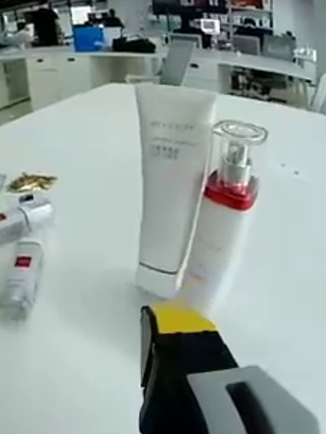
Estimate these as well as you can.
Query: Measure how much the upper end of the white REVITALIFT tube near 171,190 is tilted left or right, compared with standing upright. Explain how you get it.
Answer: Ends: upper 174,84; lower 156,295
Axis, lower to upper (right, down, forward): x=0.08, y=-0.86, z=-0.51
Up: x=0.11, y=-0.82, z=-0.56
Result: Left by 2°
